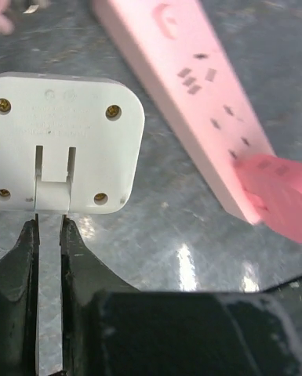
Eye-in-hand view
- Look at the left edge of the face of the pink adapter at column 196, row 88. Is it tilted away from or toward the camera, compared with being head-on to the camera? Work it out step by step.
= Normal (right, down, forward): (0.53, 0.27, -0.81)
Result: Toward
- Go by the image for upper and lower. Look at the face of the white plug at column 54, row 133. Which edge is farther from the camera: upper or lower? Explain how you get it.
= Normal (right, down, forward): (0.30, 0.50, -0.81)
Result: Lower
